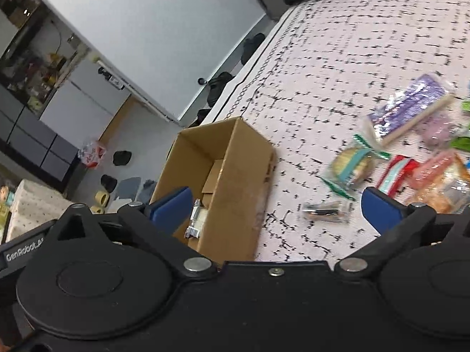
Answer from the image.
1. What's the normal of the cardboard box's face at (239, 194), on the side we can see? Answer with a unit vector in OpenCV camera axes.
[0.67, -0.06, -0.74]
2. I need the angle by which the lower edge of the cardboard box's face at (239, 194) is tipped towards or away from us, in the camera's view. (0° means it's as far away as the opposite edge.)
1° towards us
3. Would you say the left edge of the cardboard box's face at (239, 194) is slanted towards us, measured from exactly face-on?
Yep
